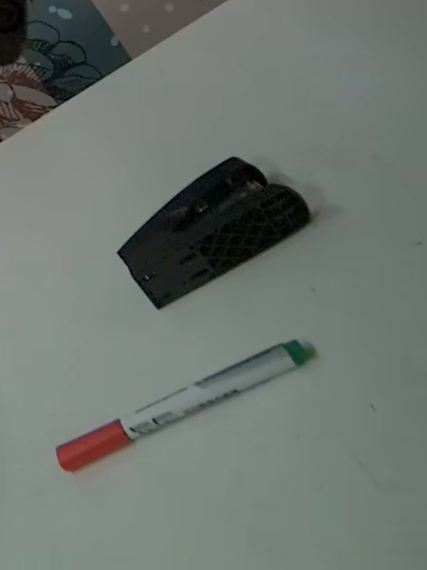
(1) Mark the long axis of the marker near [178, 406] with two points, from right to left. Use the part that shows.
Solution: [310, 344] and [58, 463]
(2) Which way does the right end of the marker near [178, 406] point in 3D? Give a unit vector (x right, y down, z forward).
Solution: (0.84, -0.54, 0.02)
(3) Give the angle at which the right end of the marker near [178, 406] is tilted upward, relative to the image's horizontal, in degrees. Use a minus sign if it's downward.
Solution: 25
